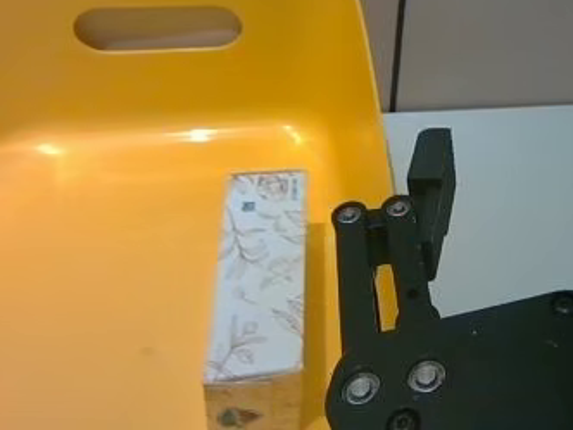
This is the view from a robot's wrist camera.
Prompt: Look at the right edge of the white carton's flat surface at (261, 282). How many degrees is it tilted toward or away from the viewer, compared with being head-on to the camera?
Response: Toward by 5°.

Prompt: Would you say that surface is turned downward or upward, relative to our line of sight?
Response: Up.

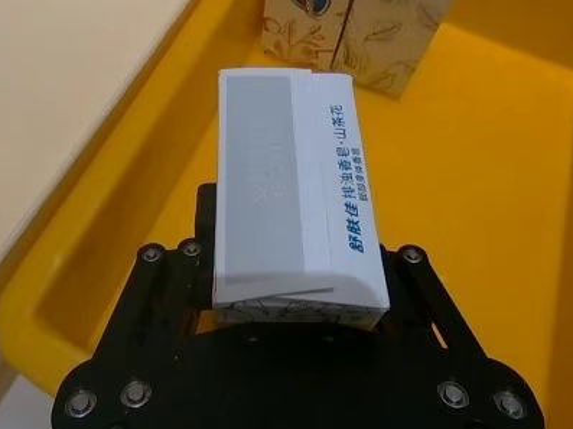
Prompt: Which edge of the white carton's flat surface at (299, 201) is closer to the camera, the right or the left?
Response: Left.

